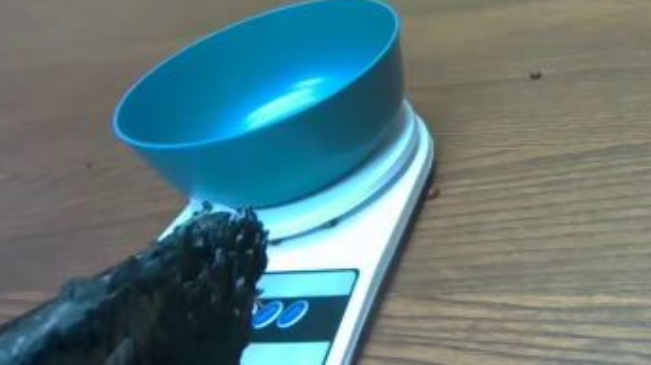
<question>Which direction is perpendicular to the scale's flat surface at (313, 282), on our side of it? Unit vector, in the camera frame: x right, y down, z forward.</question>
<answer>(-0.37, -0.70, -0.61)</answer>
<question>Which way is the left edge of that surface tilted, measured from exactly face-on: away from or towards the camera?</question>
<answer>Away from the camera.</answer>
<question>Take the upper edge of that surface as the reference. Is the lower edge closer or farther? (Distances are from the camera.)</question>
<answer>Closer.</answer>
